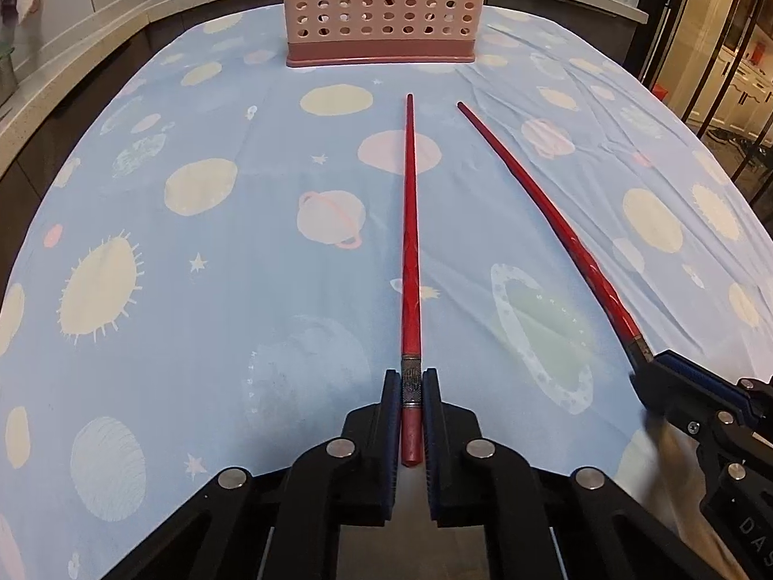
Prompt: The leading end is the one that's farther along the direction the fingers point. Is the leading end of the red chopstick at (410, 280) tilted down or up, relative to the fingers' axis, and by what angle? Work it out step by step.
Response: Ends: upper (409, 94); lower (411, 466)
Axis, lower to upper (right, down, forward): x=0.03, y=-0.84, z=0.54
Fingers: x=0.05, y=-0.27, z=0.96
Result: 41° up.

